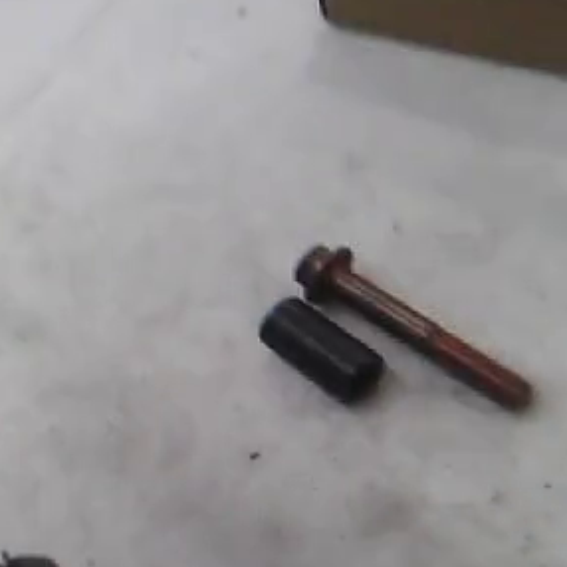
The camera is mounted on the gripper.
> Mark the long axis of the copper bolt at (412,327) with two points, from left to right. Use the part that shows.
(304,257) and (529,404)
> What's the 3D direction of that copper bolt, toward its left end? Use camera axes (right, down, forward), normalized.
[-0.69, -0.51, 0.52]
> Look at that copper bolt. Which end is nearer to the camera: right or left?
right
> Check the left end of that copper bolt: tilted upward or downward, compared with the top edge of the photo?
up
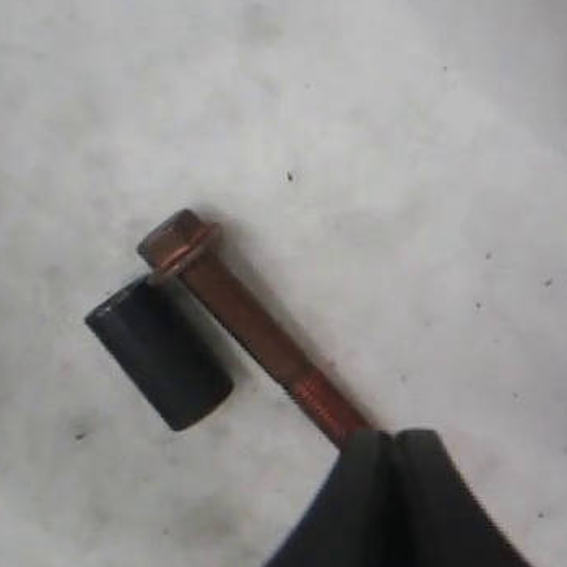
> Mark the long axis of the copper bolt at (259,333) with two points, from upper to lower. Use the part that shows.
(160,225) and (356,439)
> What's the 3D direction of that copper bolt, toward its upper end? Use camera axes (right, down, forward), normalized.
[-0.64, -0.73, -0.24]
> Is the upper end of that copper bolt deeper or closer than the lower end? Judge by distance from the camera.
closer
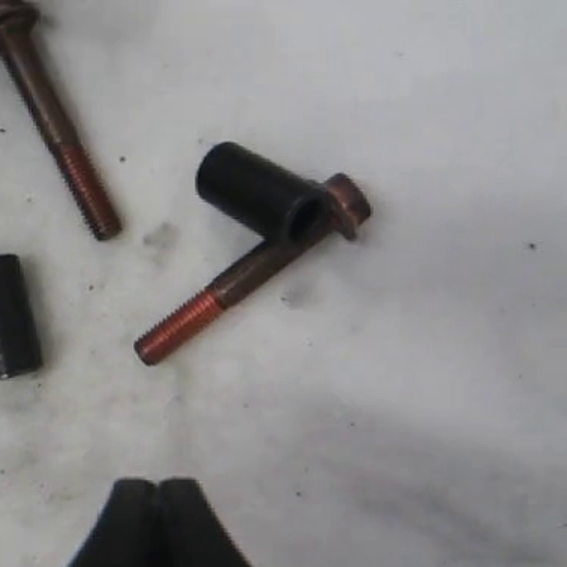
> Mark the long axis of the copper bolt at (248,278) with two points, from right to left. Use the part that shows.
(366,198) and (137,354)
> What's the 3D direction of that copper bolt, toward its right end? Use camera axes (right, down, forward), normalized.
[0.83, -0.56, -0.06]
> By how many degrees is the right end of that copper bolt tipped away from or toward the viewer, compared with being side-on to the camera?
toward by 6 deg
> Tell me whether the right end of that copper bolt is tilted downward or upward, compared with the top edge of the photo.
up
